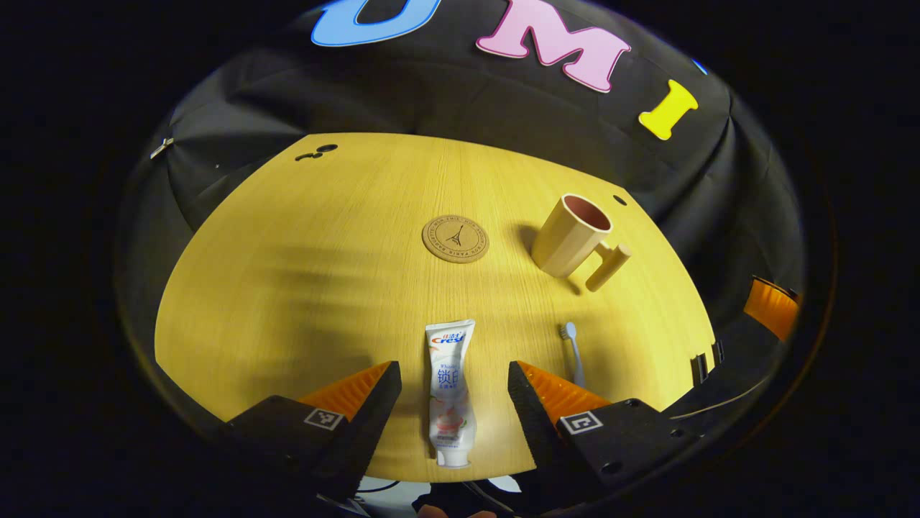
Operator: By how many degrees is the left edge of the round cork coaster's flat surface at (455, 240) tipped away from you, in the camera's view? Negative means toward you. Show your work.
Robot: Normal (right, down, forward): [0.22, -0.59, -0.78]
Result: -15
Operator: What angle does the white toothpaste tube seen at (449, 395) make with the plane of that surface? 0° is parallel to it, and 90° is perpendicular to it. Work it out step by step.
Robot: Ends: upper (446, 320); lower (454, 468)
Axis, lower to upper (right, down, forward): [-0.06, -0.75, 0.66]
Other normal: [0.22, -0.59, -0.78]
Result: 5°
